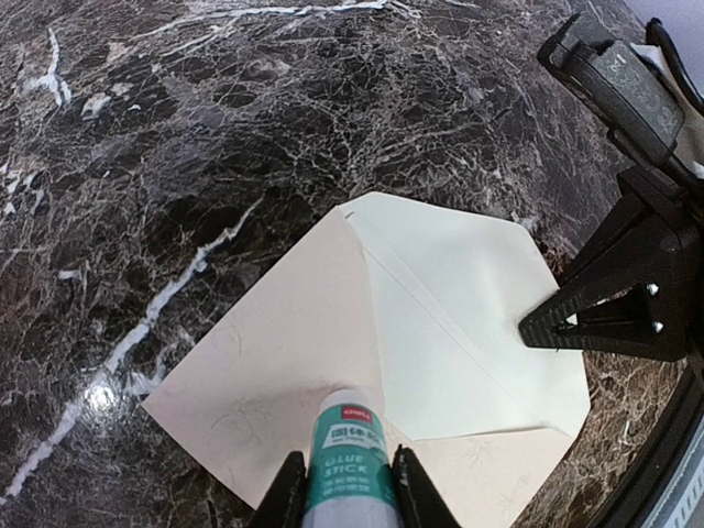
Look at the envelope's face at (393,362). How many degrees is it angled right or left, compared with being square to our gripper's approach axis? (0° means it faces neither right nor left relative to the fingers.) right by 17°
